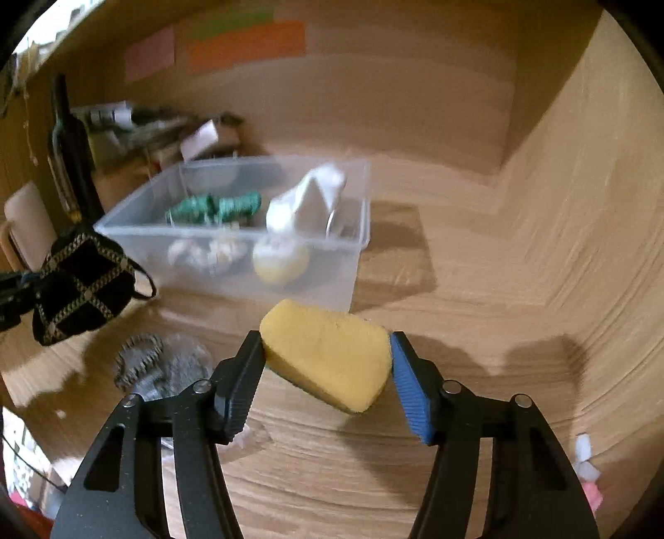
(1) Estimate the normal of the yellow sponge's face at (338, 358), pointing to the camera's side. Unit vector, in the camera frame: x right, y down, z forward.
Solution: [0.12, -0.49, -0.87]
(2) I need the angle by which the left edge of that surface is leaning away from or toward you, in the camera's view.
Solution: 8° toward me
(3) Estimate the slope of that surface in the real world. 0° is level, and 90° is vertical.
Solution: 21°
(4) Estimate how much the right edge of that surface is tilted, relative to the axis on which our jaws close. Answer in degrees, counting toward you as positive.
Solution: -5
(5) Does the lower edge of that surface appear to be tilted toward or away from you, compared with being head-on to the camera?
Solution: toward me
